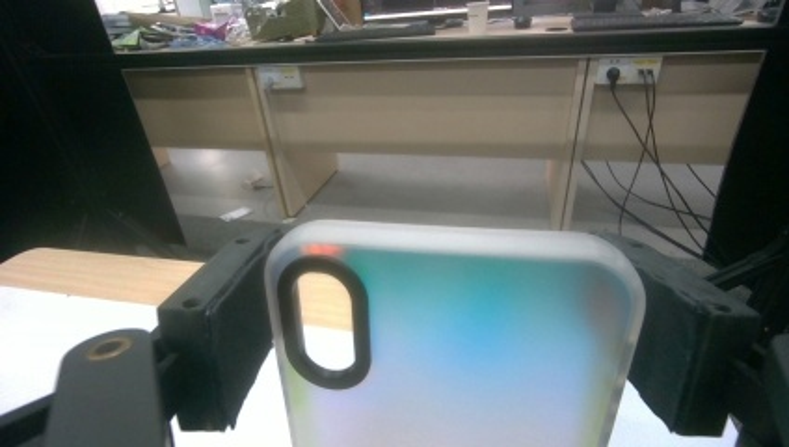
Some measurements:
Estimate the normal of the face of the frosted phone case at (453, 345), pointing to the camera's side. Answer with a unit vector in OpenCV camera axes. (-0.10, 0.34, -0.93)
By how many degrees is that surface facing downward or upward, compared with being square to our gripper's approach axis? down by 2 degrees
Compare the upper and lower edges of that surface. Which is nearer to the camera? upper
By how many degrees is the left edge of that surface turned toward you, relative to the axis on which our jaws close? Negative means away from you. -6
